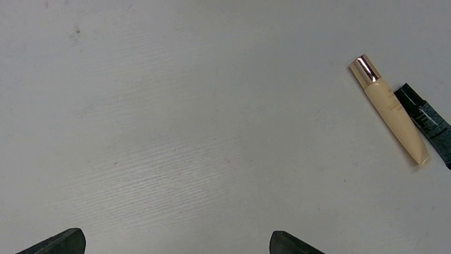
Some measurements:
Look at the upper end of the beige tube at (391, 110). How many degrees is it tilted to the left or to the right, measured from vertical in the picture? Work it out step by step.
Ends: upper (356, 58); lower (427, 164)
Result: 34° left
